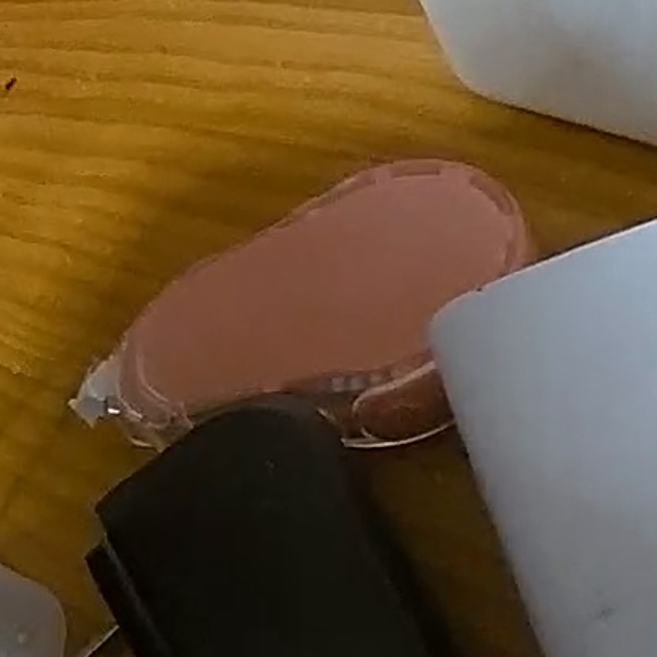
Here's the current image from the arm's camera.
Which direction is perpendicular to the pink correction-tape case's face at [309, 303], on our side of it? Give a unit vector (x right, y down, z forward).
x=-0.37, y=-0.56, z=-0.74
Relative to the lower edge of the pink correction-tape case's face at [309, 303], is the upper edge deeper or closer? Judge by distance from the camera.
Deeper
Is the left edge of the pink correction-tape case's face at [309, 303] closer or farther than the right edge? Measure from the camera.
Farther
